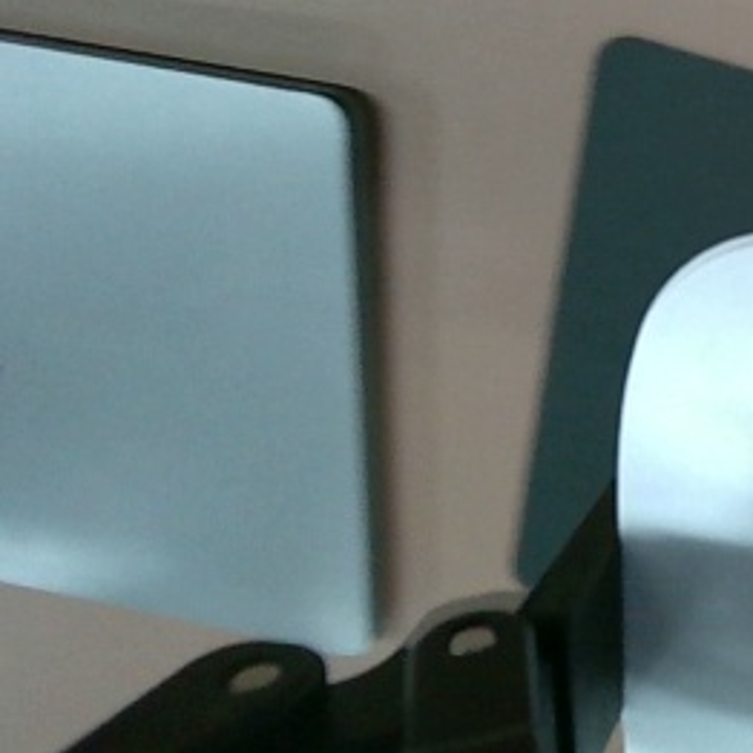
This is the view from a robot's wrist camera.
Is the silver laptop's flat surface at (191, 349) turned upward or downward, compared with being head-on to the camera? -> down
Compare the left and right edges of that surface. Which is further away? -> left
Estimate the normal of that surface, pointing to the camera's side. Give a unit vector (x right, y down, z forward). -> x=-0.53, y=0.45, z=-0.72
